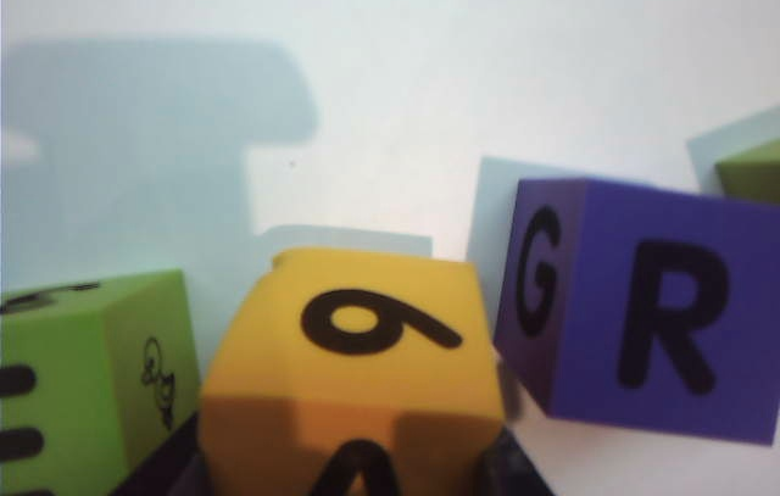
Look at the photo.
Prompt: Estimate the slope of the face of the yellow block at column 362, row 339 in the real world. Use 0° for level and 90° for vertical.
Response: 70°.

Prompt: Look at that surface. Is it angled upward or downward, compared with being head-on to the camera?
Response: Upward.

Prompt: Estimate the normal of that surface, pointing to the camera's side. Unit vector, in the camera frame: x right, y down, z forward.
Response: (0.13, -0.88, -0.46)

